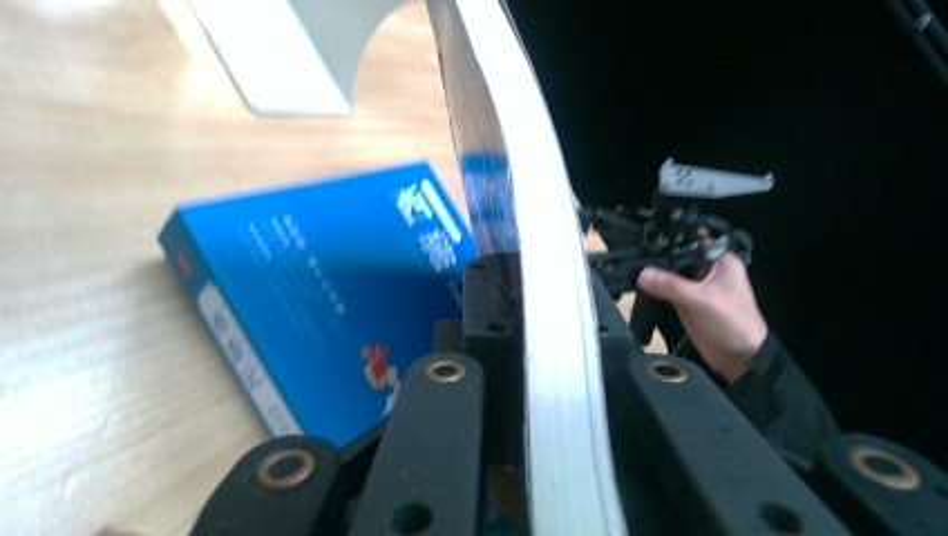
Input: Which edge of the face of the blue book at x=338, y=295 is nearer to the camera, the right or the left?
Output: left
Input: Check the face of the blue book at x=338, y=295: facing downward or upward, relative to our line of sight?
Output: up
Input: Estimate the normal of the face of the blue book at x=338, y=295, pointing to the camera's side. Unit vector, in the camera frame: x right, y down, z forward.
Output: [0.67, -0.44, -0.60]
